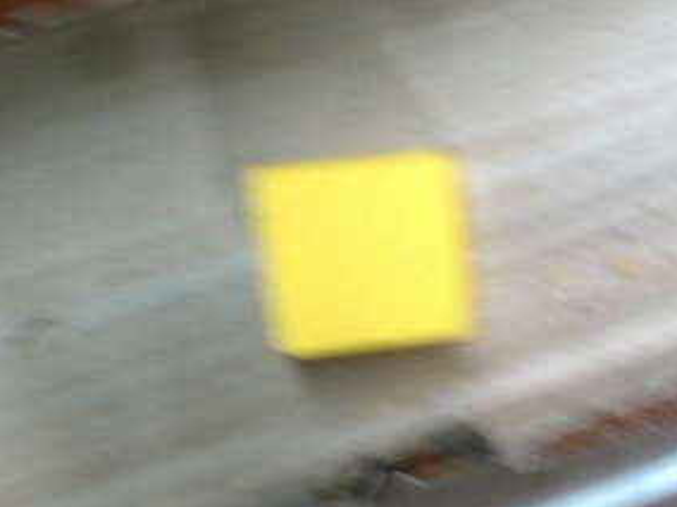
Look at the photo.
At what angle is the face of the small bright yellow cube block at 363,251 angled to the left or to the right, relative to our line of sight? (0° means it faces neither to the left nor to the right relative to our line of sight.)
10° to the left

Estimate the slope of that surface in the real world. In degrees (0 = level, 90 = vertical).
1°

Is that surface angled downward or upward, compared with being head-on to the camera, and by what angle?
3° downward

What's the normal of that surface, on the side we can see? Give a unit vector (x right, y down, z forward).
(-0.19, 0.05, -0.98)

